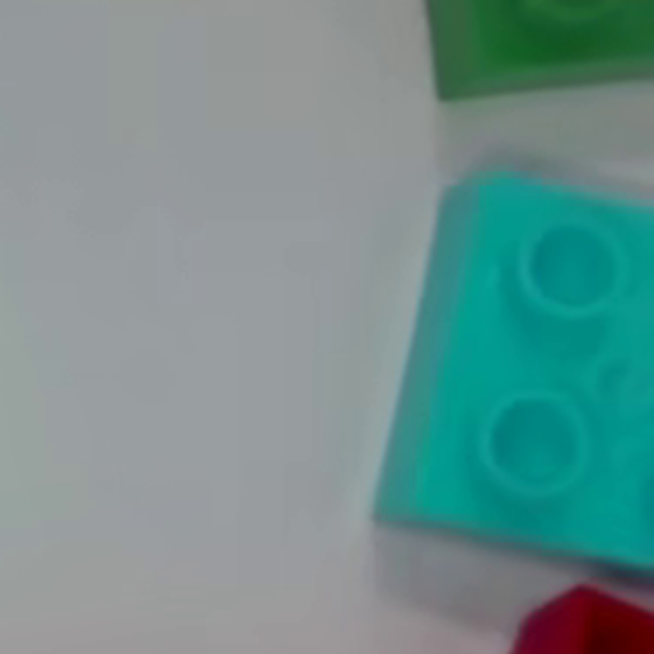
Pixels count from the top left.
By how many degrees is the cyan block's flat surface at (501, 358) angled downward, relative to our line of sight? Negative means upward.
-7

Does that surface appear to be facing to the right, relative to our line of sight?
yes

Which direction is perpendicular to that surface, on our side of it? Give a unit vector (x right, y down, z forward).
[0.31, -0.12, -0.94]

